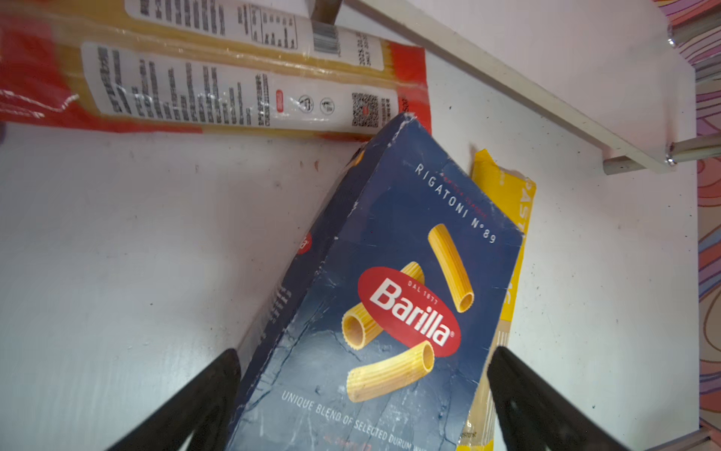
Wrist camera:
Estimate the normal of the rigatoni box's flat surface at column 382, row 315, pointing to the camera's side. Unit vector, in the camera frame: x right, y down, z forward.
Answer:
[0.42, -0.04, -0.90]
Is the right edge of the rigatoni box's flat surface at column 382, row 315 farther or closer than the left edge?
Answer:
farther
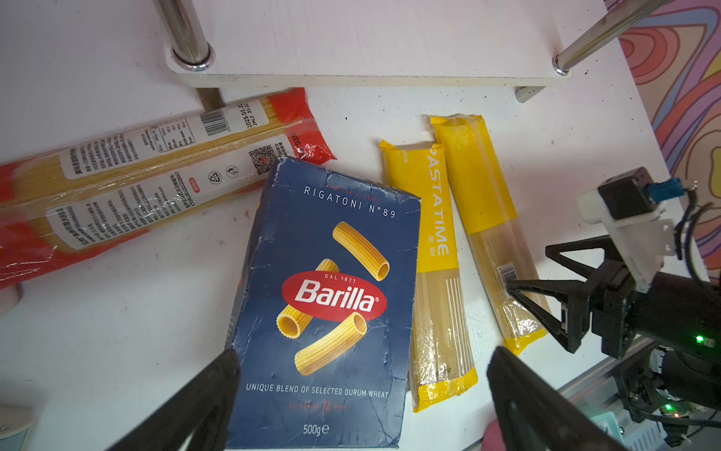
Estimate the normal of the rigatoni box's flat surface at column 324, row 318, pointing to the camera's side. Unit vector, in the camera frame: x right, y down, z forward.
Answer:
[0.31, -0.20, -0.93]
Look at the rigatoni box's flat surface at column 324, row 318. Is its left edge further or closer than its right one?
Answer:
closer
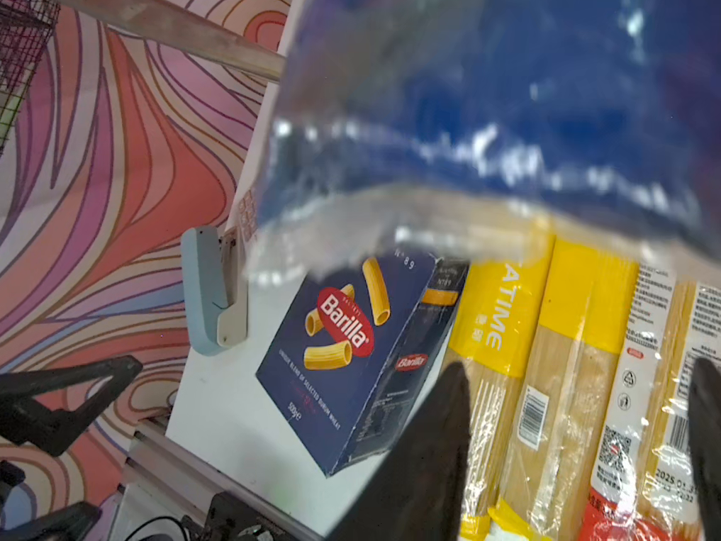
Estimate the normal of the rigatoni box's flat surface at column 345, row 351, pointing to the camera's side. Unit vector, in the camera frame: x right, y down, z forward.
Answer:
[-0.72, -0.09, -0.68]
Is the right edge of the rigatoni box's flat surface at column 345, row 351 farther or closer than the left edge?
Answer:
closer
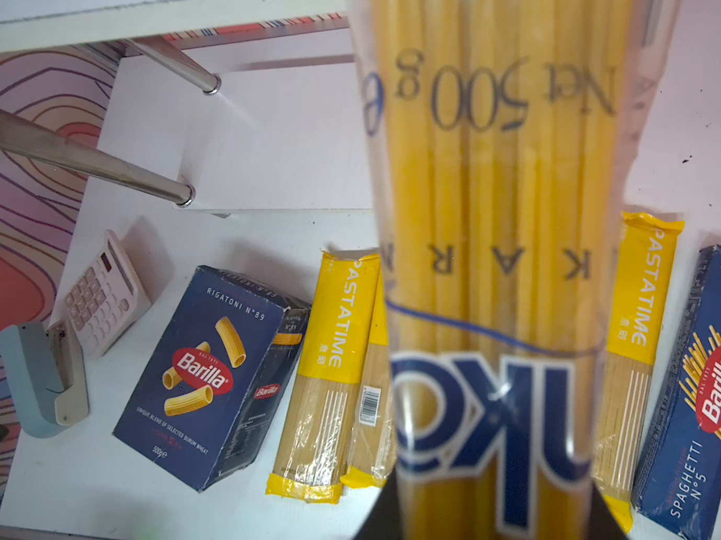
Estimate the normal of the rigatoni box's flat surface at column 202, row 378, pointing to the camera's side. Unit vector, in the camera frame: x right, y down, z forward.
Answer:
[-0.44, -0.16, -0.89]
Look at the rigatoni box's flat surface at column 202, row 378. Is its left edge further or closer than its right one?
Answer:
further
